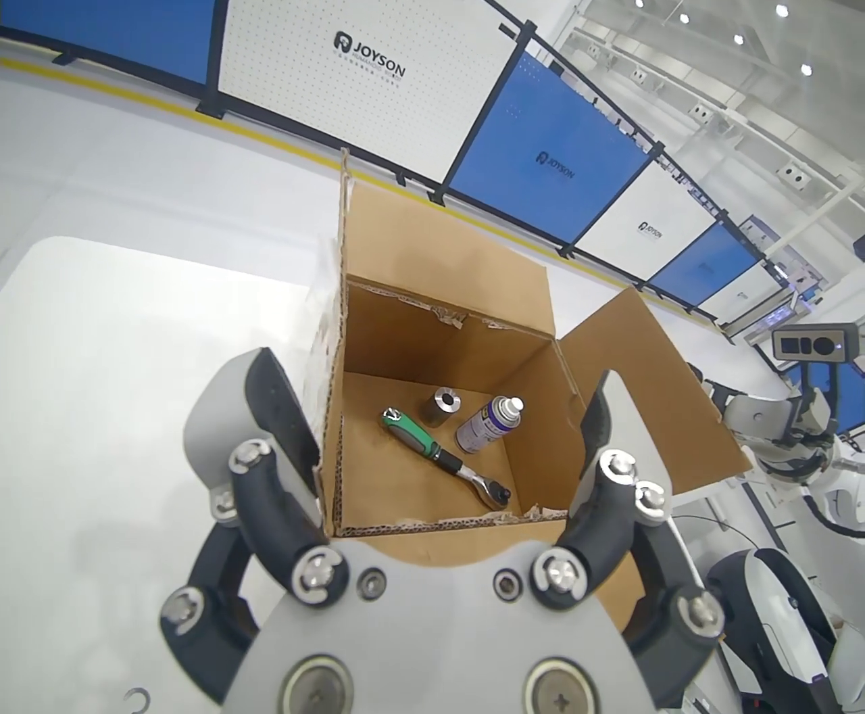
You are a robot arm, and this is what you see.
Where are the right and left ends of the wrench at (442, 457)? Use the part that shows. (507, 505) and (382, 412)
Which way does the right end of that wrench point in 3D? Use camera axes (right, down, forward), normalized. (0.79, 0.61, 0.07)
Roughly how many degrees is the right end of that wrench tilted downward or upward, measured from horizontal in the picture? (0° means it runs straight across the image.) 36° down
